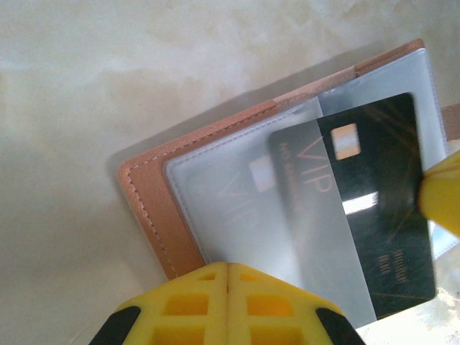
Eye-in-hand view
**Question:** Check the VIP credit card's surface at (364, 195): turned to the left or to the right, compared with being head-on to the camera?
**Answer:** To the right

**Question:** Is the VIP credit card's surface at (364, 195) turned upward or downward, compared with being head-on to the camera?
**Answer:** Downward

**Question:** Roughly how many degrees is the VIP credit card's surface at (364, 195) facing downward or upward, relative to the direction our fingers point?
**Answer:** Upward by 15°

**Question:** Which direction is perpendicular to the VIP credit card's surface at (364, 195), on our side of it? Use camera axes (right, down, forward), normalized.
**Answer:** [0.13, 0.18, -0.98]

